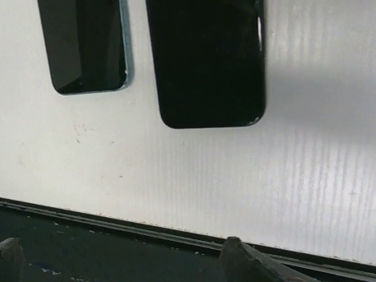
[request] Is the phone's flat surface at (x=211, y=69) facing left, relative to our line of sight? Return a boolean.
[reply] True
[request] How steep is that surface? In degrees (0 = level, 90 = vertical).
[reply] 0 degrees
